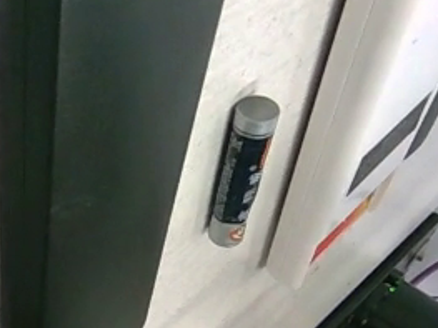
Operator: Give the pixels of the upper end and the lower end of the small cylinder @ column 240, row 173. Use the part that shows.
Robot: column 262, row 96 and column 220, row 246
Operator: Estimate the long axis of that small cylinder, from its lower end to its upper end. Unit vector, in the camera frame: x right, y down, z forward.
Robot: x=0.16, y=-0.75, z=-0.64
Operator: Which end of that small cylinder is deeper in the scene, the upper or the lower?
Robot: The lower end
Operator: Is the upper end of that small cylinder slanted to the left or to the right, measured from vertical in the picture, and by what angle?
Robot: To the right by 16°
